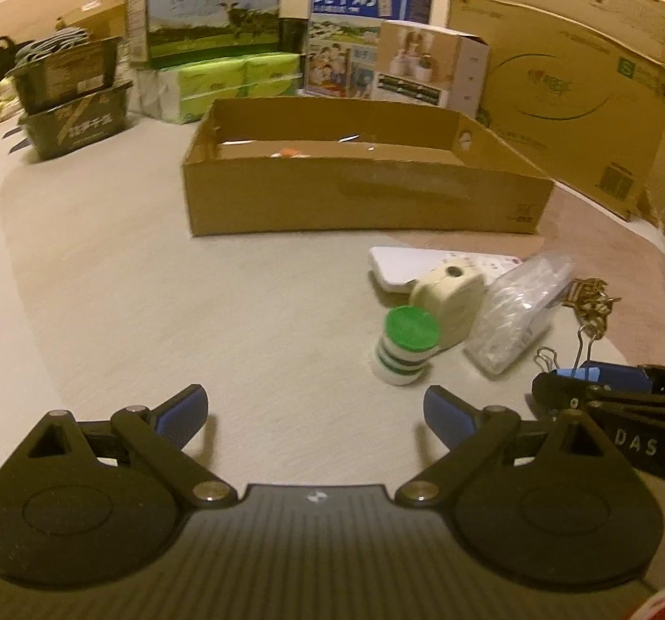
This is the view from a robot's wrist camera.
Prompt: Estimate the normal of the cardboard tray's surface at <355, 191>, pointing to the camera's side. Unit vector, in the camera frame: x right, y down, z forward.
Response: [0.18, 0.74, -0.65]

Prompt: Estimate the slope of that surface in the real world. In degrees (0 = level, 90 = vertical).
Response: 89°

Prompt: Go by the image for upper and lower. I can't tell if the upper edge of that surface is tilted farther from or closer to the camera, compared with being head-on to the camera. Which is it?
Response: closer to the camera

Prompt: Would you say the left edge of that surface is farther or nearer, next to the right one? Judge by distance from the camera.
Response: nearer

